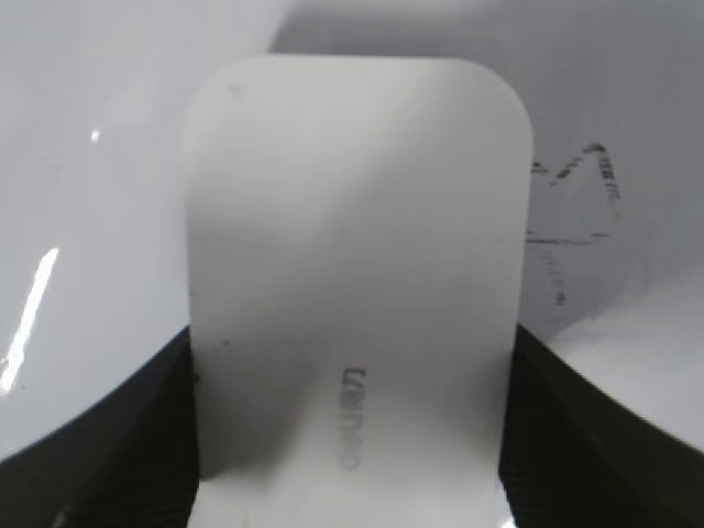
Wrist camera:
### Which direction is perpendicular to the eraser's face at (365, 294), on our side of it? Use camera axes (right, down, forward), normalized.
x=-0.02, y=0.25, z=-0.97

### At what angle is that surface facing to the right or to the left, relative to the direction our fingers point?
left by 2°

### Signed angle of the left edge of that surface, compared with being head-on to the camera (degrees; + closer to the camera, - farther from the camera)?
0

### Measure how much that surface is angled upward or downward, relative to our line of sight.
down by 18°

